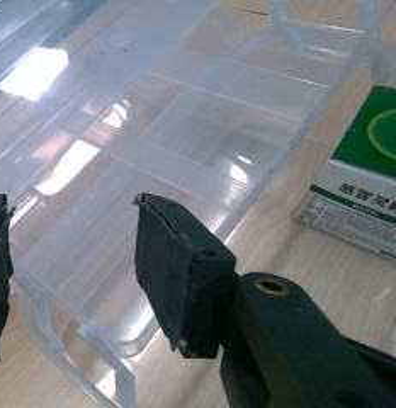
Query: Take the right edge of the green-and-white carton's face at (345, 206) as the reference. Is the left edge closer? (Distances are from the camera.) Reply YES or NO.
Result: NO
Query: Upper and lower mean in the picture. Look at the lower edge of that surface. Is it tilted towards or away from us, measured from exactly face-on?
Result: Away
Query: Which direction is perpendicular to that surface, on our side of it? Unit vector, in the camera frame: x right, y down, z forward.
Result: (-0.50, 0.69, -0.52)
